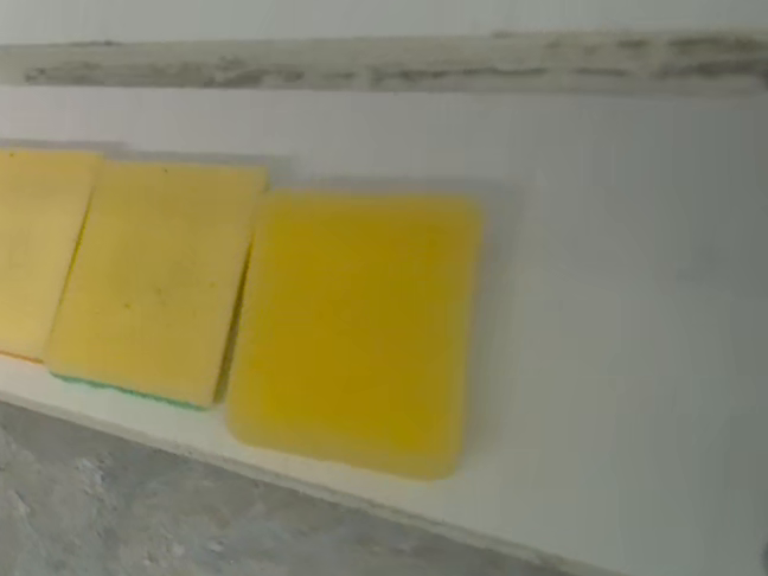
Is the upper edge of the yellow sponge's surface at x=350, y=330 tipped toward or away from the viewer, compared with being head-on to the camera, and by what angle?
25 degrees away from the viewer.

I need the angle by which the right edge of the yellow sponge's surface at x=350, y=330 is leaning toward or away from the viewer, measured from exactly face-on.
1 degree toward the viewer.

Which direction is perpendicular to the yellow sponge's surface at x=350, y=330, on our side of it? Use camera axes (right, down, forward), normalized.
(-0.01, -0.45, -0.89)

